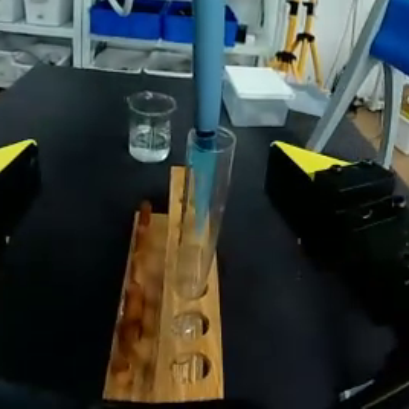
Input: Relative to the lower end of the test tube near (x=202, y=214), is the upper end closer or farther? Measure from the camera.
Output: closer
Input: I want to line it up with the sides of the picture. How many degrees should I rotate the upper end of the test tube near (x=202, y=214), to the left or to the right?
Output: turn it 7 degrees left
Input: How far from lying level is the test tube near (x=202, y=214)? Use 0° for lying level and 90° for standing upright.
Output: 86 degrees
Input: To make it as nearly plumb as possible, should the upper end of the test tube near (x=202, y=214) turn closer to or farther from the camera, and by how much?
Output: turn it 1 degree farther from the camera
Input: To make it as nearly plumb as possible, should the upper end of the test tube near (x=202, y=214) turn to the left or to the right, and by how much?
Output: turn it 3 degrees right
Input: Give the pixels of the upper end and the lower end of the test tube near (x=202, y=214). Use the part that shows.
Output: (x=212, y=128) and (x=189, y=299)
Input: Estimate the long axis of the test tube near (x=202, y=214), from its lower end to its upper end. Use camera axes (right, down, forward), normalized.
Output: [0.07, -0.70, -0.71]
